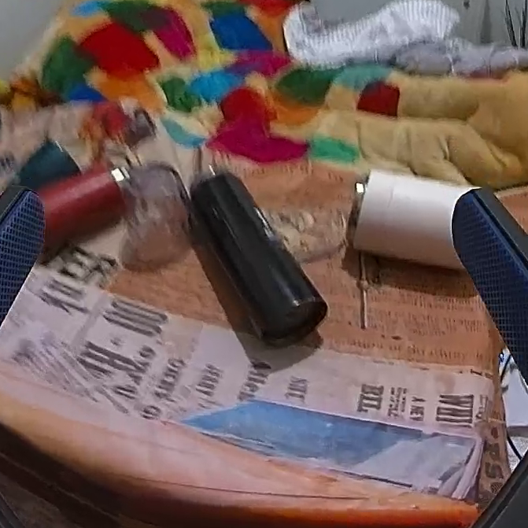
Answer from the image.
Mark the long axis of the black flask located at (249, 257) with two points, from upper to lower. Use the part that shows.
(198, 172) and (302, 339)
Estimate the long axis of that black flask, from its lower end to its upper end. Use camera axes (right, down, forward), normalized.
x=-0.44, y=-0.69, z=0.58
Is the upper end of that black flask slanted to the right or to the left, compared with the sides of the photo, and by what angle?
left by 32°
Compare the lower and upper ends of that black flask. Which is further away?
upper
